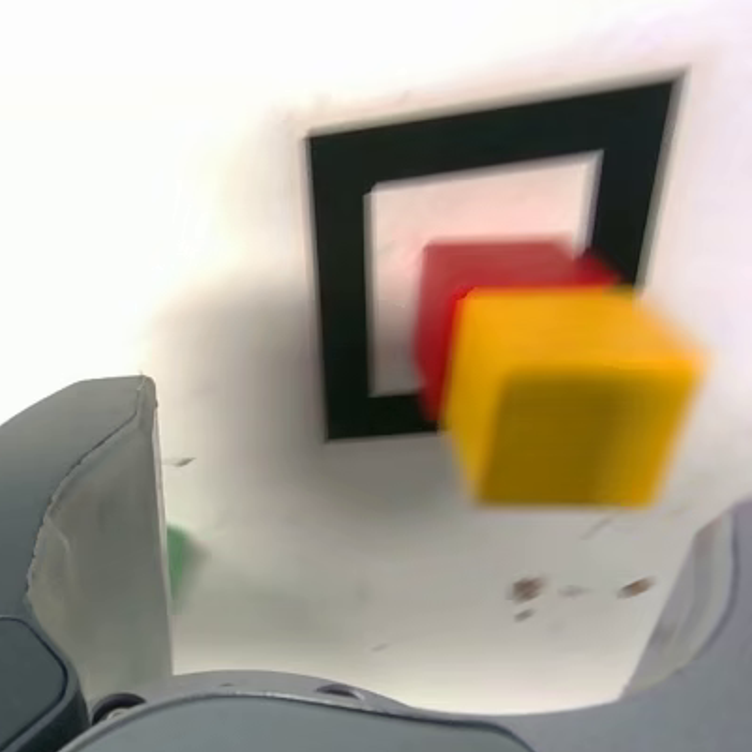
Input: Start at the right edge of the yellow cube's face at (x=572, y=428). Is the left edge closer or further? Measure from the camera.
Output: closer
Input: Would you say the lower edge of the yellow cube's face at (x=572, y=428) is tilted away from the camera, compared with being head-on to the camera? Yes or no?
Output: yes
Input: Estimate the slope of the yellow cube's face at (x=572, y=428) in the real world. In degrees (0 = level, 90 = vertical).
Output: 2 degrees
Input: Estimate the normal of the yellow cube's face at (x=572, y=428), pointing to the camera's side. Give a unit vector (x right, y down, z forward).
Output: [0.09, 0.48, -0.88]
